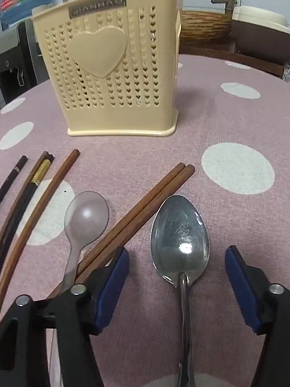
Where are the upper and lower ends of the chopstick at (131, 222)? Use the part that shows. (190, 163) and (75, 281)
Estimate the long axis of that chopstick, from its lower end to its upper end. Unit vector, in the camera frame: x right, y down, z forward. (0.66, -0.63, 0.41)
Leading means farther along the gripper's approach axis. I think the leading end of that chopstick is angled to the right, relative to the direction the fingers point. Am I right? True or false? true
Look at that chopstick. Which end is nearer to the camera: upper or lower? lower
